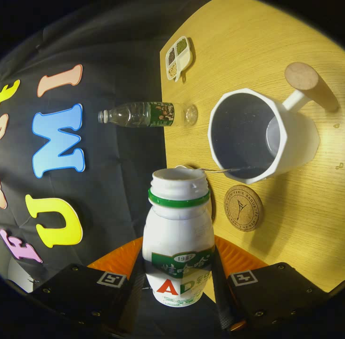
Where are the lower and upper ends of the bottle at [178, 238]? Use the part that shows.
[177, 306] and [180, 167]

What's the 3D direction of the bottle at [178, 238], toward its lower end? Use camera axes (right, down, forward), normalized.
[-0.02, 1.00, -0.01]

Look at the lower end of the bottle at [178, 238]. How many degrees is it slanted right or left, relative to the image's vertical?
Left by 1 degree

